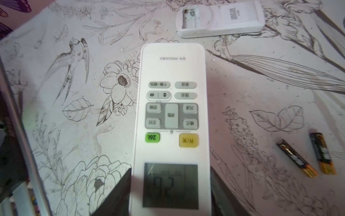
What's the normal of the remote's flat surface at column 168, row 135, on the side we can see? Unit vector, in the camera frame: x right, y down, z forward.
x=-0.01, y=-0.23, z=-0.97

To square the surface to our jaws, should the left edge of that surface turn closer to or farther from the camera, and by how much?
turn it closer to the camera by 3 degrees

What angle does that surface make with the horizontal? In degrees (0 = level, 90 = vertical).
7 degrees

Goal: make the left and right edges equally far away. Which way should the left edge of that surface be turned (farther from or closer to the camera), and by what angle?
turn it closer to the camera by 3 degrees

